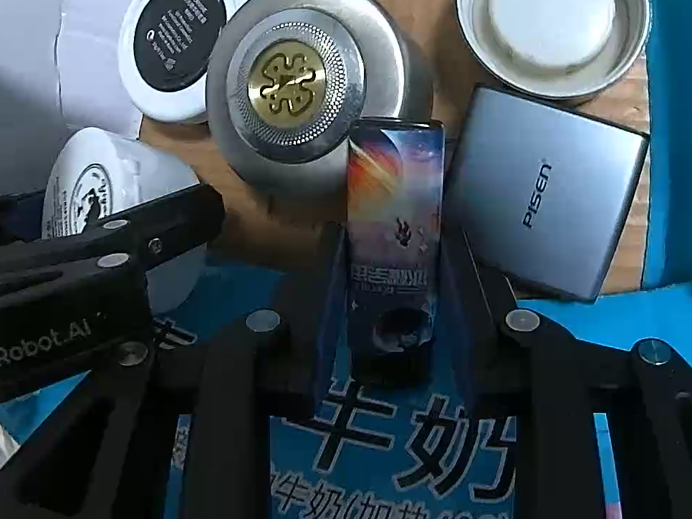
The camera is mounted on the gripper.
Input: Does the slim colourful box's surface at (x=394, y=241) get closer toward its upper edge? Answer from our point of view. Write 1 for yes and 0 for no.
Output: 1
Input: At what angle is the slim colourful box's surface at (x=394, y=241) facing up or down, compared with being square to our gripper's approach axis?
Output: Up by 11°
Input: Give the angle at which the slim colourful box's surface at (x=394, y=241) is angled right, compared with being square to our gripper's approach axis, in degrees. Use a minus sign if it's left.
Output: -6
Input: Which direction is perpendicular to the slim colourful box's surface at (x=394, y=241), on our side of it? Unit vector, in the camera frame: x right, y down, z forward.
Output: [-0.19, 0.37, -0.91]
